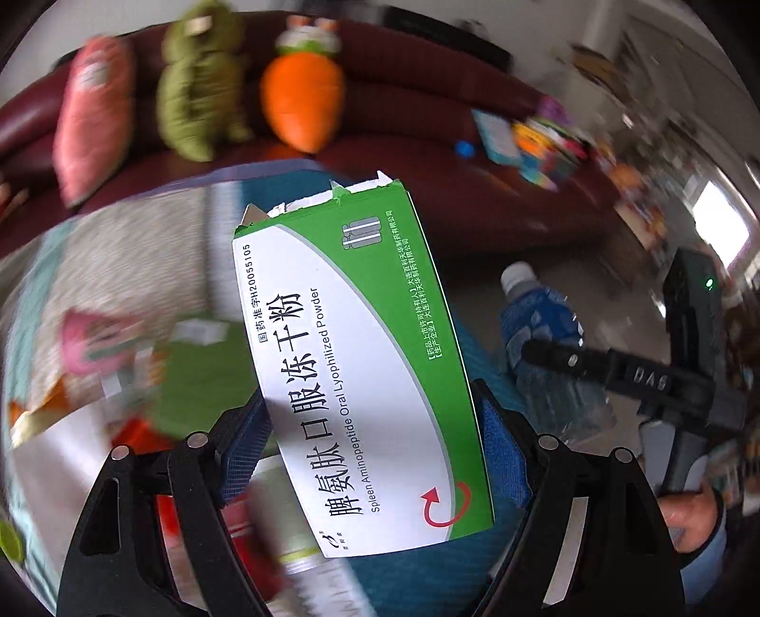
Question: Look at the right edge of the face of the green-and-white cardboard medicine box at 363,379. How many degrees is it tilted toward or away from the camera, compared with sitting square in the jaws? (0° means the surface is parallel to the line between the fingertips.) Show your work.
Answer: Normal (right, down, forward): x=-0.04, y=-0.08, z=-1.00
Line between the fingertips: x=1.00, y=0.01, z=0.04
Result: 5° toward the camera

